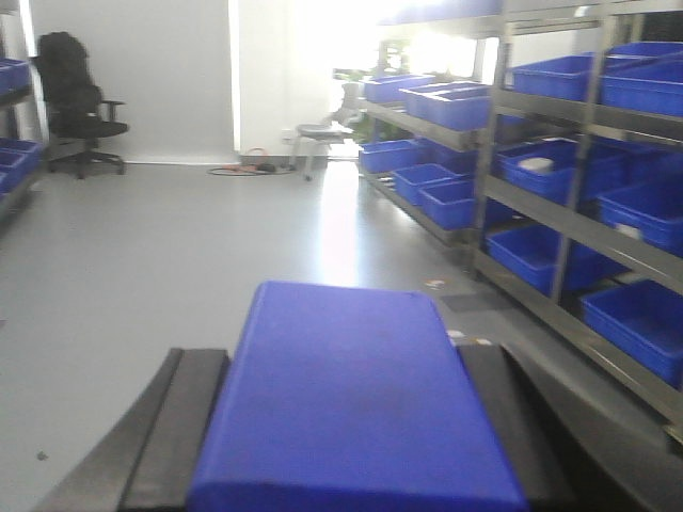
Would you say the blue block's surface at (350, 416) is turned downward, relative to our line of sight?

No

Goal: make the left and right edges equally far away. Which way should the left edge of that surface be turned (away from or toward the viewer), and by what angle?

Turn it 6° away from the viewer

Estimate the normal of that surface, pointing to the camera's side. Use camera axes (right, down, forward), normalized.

[0.06, -0.90, -0.42]

